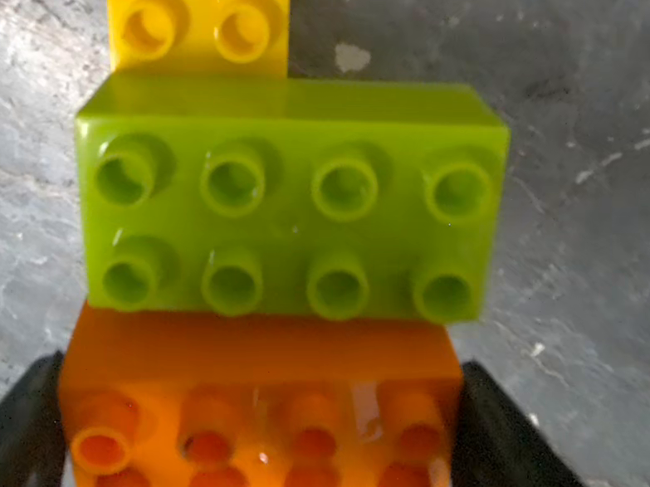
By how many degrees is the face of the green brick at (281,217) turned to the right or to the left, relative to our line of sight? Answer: 0°
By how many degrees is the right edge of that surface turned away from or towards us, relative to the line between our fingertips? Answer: 1° towards us
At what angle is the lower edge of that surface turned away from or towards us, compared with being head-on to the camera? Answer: 30° away from us
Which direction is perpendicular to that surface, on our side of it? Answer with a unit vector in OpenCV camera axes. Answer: (0.07, 0.54, -0.84)
